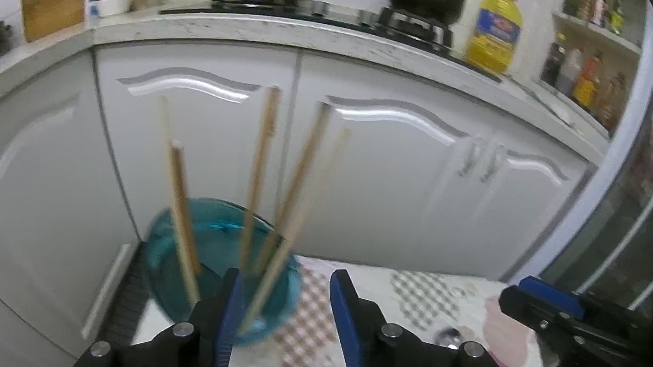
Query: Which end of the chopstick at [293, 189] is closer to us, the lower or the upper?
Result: upper
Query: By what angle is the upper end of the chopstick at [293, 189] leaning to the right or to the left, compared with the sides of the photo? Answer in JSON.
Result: {"direction": "right", "degrees": 23}
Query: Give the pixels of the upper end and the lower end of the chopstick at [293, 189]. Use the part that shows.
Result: [330, 105] and [257, 274]
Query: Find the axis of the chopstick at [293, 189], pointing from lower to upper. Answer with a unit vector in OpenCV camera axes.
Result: [0.41, -0.88, -0.25]
